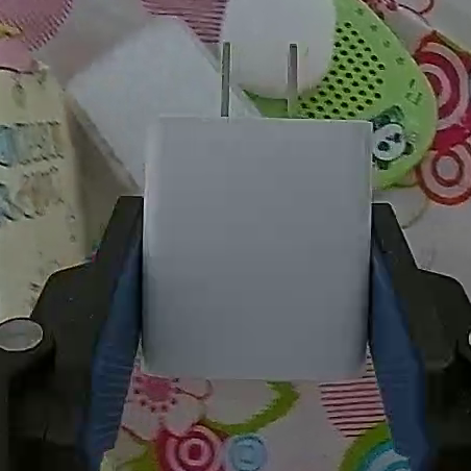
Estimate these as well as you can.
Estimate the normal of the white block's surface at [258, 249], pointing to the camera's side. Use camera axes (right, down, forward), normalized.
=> x=-0.03, y=0.03, z=-1.00
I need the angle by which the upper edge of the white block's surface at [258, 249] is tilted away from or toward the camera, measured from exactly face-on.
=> 3° toward
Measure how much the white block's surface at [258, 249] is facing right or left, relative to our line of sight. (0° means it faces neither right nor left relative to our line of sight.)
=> 0°
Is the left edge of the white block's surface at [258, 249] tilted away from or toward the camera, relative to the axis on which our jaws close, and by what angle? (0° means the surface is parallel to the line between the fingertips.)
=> 1° away
